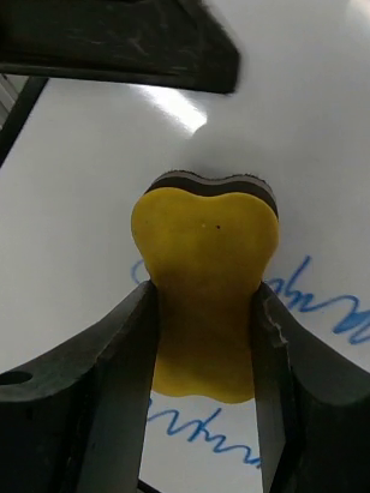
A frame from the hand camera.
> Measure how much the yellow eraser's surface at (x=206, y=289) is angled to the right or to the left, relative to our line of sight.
7 degrees left.
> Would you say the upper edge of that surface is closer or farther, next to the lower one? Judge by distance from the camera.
Closer.
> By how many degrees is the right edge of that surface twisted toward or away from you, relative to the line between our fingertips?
4 degrees toward.
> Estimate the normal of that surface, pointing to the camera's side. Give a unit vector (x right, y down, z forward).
(-0.15, 0.45, -0.88)
